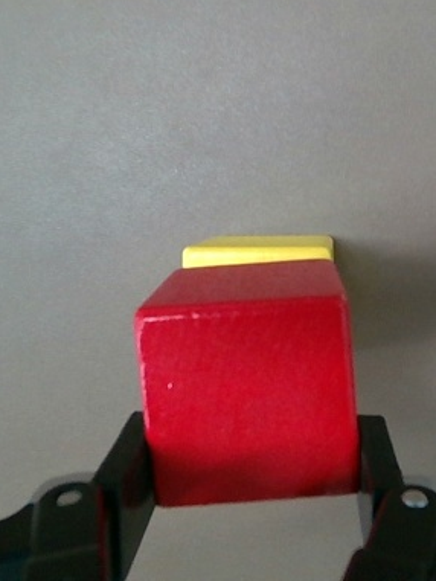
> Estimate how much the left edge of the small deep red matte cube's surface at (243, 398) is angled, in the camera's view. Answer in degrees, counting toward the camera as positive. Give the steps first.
Normal (right, down, forward): x=-0.14, y=0.18, z=-0.97
Result: -6
